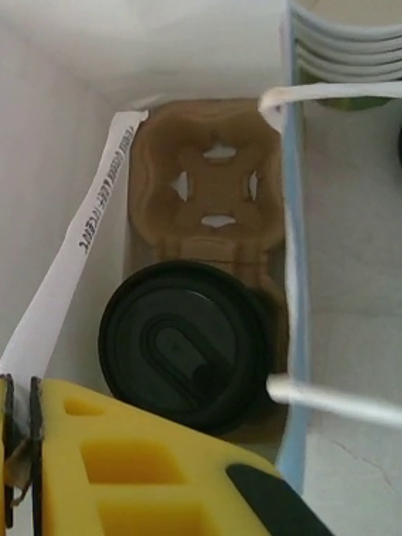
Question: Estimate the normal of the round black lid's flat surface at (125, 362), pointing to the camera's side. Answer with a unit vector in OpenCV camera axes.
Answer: (-0.21, -0.08, -0.97)

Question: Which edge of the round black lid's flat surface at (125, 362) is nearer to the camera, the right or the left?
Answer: right

